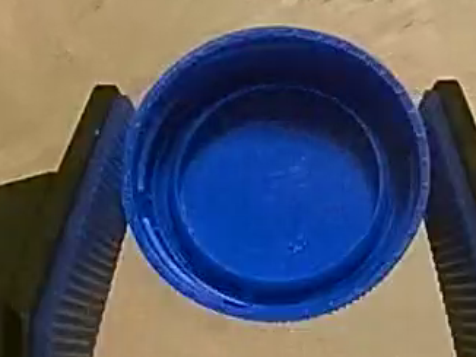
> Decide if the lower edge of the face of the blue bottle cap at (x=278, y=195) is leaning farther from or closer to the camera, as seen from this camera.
Closer to the camera.
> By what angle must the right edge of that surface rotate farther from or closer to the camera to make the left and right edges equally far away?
Turn it farther from the camera by 3°.
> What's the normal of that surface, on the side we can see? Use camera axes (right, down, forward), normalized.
[-0.09, -0.18, -0.98]
